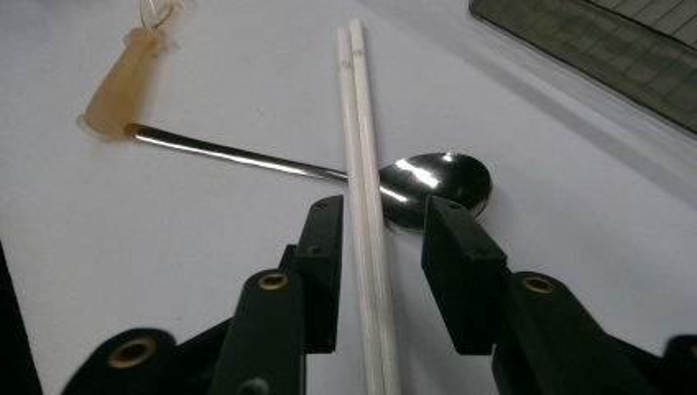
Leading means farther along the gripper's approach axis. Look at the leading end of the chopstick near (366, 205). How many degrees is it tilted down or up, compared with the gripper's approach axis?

43 deg up

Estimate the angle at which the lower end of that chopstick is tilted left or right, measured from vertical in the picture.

5 deg right

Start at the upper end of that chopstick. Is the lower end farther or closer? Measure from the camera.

closer

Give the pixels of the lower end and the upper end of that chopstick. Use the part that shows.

(384, 394) and (348, 21)

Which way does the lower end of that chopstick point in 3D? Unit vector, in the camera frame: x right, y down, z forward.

(0.06, 0.87, -0.49)

